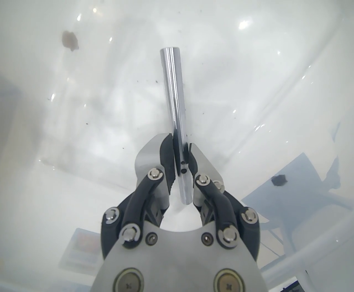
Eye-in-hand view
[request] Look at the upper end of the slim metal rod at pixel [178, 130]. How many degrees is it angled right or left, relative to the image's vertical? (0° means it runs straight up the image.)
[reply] 7 degrees left
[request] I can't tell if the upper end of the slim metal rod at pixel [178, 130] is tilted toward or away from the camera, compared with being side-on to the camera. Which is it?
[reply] Toward
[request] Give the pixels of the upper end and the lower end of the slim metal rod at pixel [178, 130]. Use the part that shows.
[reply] [168, 47] and [187, 204]
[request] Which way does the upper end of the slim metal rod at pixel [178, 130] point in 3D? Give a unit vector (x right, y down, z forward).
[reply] [-0.12, -0.92, -0.37]
